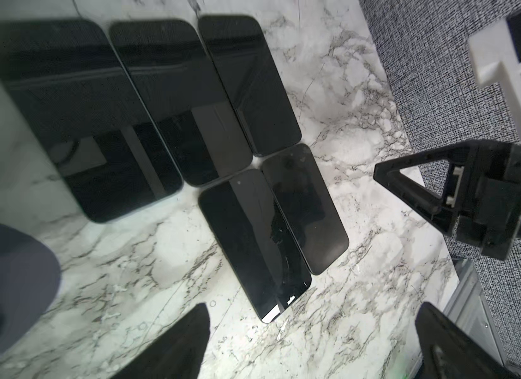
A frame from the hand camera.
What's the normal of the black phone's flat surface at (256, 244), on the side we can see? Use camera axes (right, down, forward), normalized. [0.32, -0.14, -0.94]
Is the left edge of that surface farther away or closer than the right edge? closer
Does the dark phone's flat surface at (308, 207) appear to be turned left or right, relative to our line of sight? right
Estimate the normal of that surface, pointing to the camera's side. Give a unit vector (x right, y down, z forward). [0.29, -0.12, -0.95]
